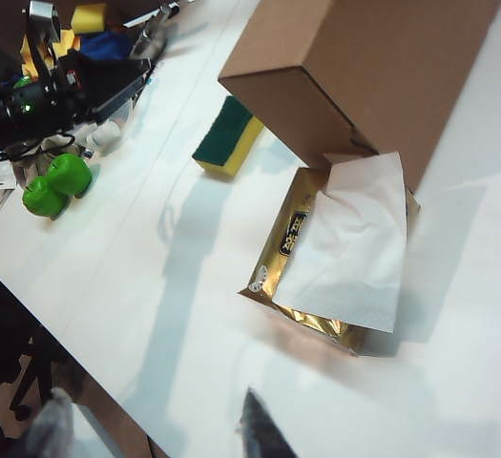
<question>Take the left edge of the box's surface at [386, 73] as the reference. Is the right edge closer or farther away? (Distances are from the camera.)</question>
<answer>farther away</answer>
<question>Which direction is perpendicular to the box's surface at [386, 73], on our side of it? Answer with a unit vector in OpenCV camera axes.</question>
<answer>(0.65, 0.19, -0.73)</answer>
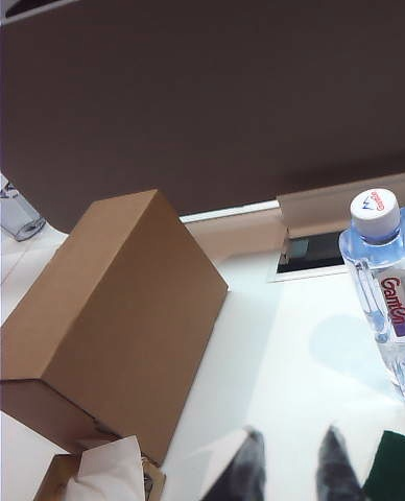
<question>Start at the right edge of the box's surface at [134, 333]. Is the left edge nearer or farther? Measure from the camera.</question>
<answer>nearer</answer>
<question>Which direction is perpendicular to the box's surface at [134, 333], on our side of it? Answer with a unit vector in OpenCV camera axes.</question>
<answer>(0.83, -0.12, -0.55)</answer>
